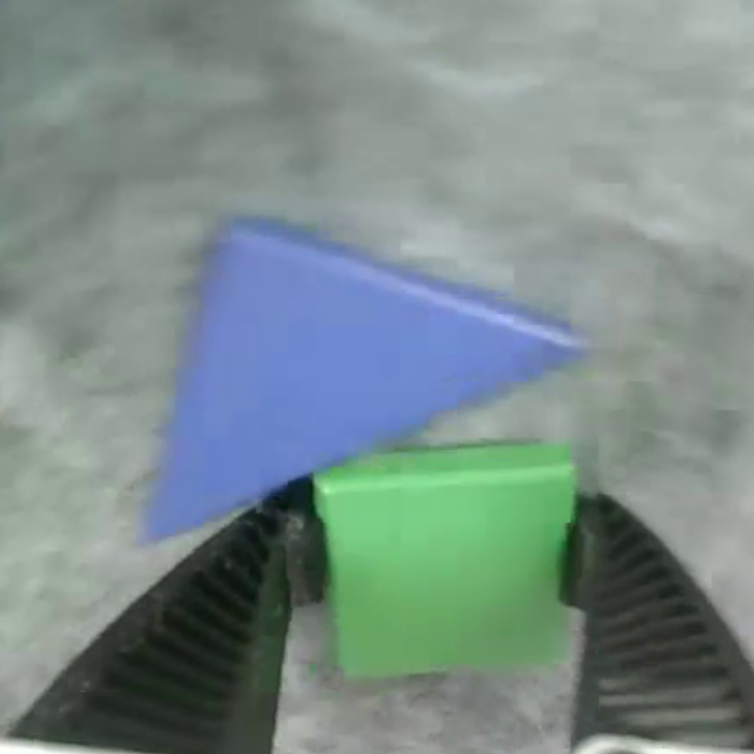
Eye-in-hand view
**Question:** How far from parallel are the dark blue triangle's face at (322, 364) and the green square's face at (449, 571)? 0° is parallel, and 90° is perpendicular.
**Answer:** 4°.

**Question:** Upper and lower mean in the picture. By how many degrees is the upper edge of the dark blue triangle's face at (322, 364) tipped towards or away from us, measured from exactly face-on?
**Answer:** Towards by 24°.

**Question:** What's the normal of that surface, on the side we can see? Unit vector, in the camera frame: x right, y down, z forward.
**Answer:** (-0.02, 0.42, -0.91)

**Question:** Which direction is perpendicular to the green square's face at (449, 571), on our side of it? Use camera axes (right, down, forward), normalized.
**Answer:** (0.01, 0.46, -0.89)

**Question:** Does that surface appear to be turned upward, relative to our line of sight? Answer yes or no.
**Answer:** No.

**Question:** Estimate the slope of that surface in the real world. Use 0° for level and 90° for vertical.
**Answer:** 2°.

